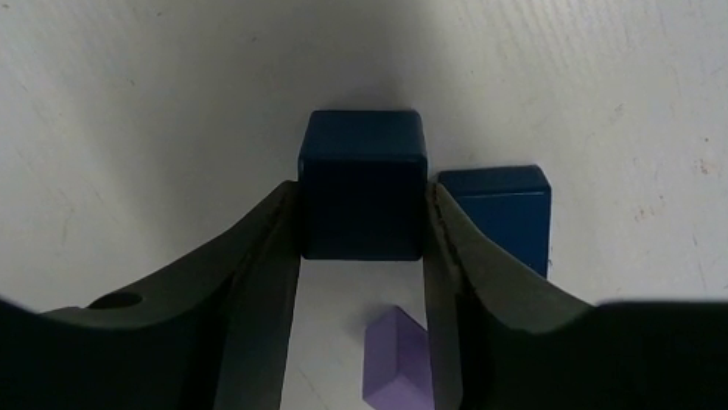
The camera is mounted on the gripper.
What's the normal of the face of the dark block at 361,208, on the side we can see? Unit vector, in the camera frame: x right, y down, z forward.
(0.00, 0.46, -0.89)

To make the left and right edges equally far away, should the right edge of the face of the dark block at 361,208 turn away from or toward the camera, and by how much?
0°

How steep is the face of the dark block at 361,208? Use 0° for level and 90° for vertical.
4°

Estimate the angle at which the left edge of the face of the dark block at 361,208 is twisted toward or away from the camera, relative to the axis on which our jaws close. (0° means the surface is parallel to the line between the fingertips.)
3° toward

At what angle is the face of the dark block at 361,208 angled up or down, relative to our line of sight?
28° down

